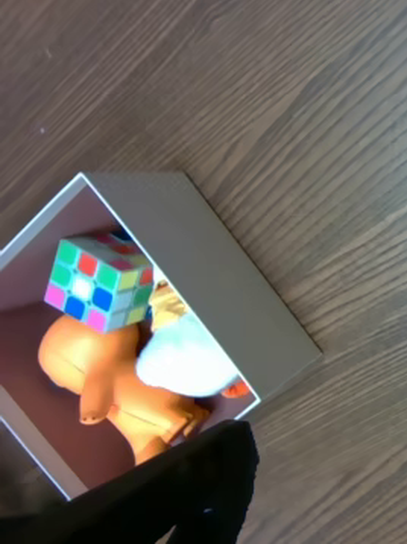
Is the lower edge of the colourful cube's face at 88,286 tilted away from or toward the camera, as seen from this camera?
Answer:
away
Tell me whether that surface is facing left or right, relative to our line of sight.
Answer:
left
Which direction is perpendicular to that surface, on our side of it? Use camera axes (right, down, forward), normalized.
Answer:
[-0.60, 0.17, -0.78]
